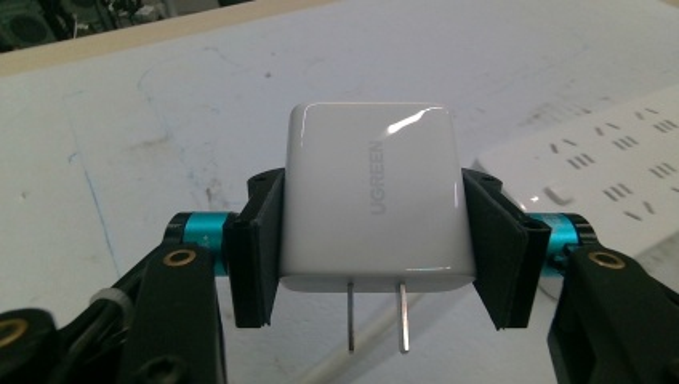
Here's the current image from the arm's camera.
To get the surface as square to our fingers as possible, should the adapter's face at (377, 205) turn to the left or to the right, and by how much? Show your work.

Normal (right, down, forward): (0.00, -0.41, -0.91)
Fingers: (0.00, -0.30, 0.95)
Result: 0 deg

